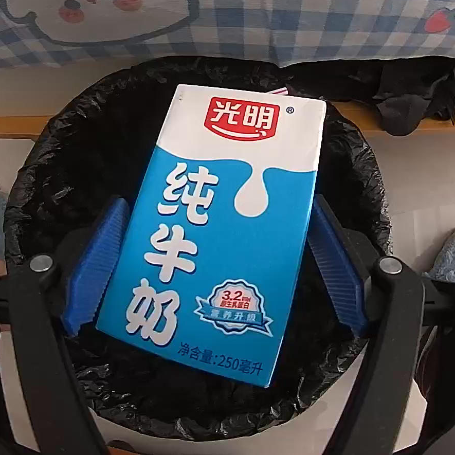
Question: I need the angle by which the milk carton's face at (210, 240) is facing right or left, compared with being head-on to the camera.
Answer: Left by 9°

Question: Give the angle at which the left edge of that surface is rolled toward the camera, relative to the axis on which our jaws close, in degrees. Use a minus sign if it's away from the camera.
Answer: -8

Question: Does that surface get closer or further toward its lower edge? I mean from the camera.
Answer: Closer

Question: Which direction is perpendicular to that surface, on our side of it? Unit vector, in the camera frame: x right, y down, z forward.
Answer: [-0.11, -0.23, -0.97]

